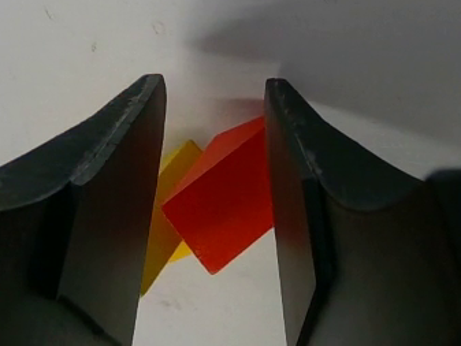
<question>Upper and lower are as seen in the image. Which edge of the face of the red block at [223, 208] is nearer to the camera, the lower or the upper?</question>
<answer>upper</answer>
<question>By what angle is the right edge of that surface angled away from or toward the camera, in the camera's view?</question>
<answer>away by 8 degrees</answer>
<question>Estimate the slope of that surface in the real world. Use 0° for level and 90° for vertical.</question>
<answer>47 degrees</answer>
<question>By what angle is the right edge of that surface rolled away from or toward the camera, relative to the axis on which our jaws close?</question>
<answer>away by 9 degrees</answer>
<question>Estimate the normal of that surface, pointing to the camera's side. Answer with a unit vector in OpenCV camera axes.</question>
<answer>x=0.14, y=0.16, z=-0.98</answer>
